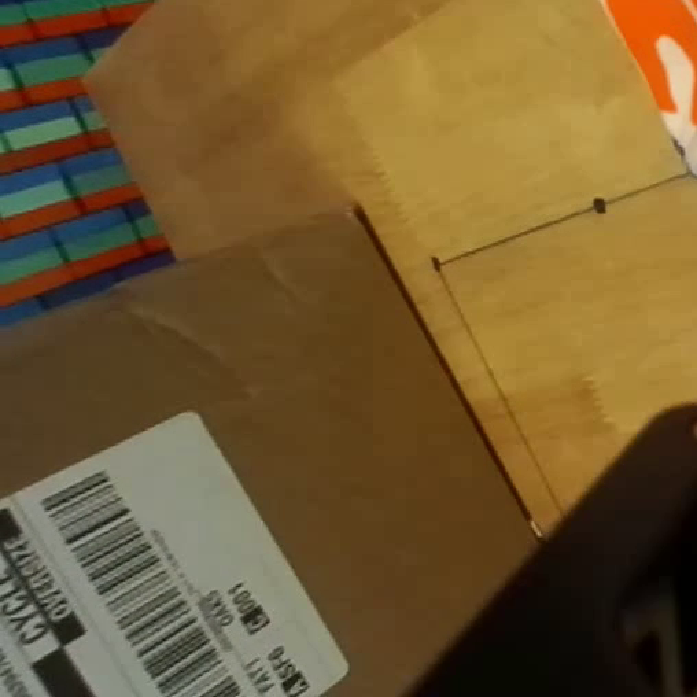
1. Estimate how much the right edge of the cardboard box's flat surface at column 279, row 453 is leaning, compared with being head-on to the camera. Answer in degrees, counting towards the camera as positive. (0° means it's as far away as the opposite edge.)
-20
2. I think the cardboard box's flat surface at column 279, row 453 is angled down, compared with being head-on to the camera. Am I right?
No
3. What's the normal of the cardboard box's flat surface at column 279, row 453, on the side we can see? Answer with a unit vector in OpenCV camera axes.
[0.38, -0.26, -0.89]
